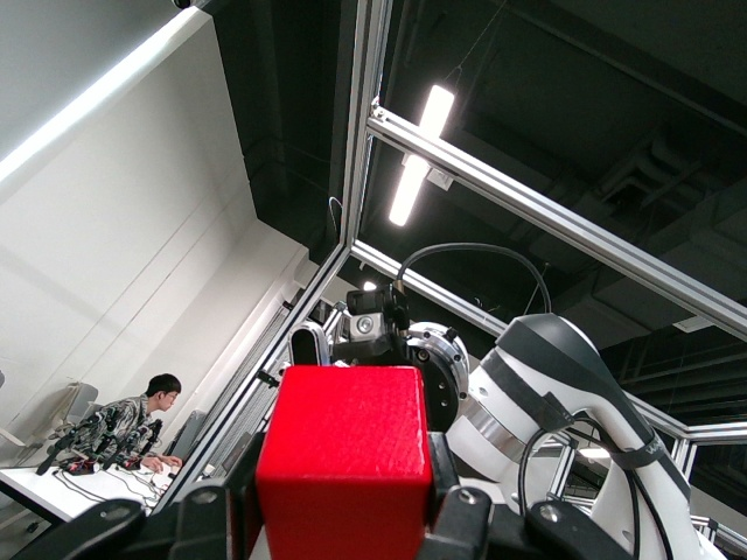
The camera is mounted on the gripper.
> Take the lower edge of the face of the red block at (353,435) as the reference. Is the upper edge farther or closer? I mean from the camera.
Farther
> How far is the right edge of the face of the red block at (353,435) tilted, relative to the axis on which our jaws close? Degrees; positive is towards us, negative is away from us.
-3
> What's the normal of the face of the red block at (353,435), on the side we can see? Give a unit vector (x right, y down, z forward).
x=0.03, y=-0.89, z=-0.45
